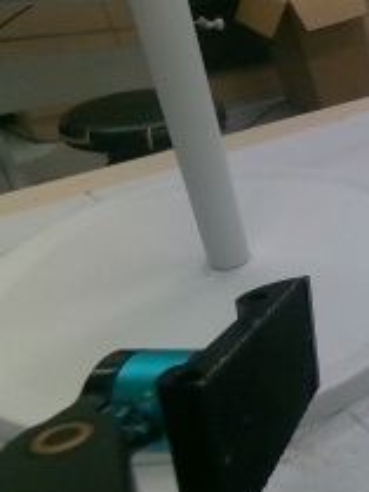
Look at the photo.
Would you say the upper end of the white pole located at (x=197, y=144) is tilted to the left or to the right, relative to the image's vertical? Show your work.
Ends: upper (x=159, y=0); lower (x=230, y=268)
Result: To the left.

